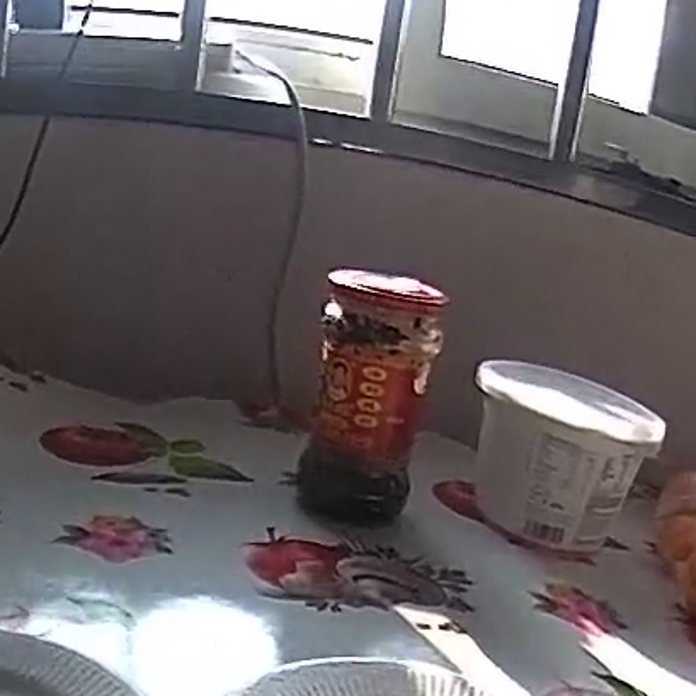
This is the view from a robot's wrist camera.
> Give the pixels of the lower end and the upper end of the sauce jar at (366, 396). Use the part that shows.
(348, 523) and (382, 270)
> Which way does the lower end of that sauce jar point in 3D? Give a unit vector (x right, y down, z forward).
[-0.14, 0.97, 0.22]
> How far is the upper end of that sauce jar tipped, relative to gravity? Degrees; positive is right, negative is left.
-3
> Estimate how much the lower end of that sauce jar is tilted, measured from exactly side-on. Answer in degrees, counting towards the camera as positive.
-15
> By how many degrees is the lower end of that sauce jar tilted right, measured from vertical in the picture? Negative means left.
-8
